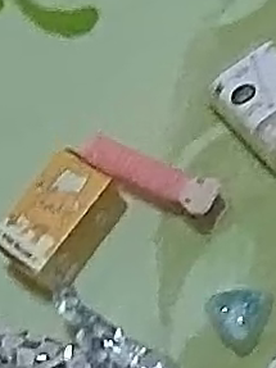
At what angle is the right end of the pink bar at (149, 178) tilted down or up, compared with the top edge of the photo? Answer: 26° down
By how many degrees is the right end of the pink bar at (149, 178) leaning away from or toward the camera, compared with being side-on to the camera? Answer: 27° toward the camera
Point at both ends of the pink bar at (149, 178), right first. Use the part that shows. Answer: (219, 212) and (80, 143)
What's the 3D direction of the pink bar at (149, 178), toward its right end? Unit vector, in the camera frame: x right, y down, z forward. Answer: (0.79, 0.39, -0.47)
